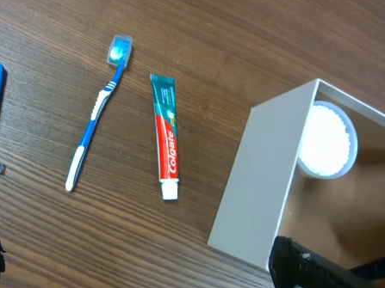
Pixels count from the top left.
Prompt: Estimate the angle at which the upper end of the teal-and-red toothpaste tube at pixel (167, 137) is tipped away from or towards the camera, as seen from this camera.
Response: 14° away from the camera

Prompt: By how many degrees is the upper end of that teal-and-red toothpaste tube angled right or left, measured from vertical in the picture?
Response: 3° left

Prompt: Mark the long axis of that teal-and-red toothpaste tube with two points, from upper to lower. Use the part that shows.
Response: (163, 73) and (170, 200)

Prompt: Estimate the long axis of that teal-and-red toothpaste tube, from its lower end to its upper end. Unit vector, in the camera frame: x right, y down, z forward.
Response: [-0.08, -0.98, 0.20]

